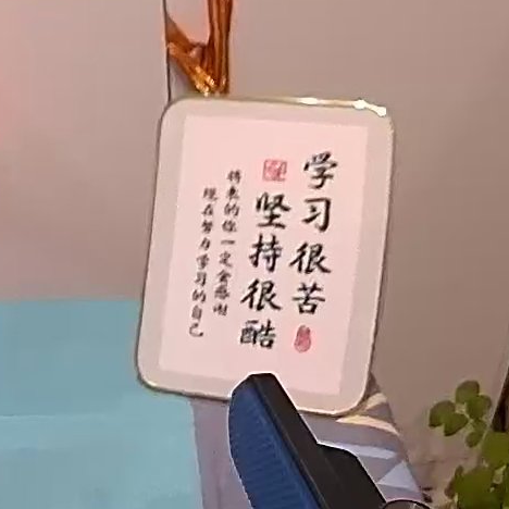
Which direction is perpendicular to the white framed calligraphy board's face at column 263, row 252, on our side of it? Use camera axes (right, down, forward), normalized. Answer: (-0.14, 0.01, -0.99)
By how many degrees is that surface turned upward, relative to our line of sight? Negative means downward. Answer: 0
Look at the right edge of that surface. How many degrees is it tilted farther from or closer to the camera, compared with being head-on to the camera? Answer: 7 degrees closer
